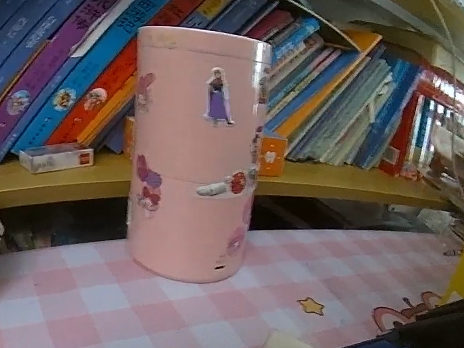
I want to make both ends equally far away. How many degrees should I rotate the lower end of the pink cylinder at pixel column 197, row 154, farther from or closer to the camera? Turn it closer to the camera by 15°
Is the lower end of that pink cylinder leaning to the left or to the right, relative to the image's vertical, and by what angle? To the left by 8°
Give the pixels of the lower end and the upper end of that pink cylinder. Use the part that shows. column 177, row 279 and column 210, row 31
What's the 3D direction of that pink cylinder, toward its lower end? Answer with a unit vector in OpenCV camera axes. x=-0.20, y=0.94, z=0.26
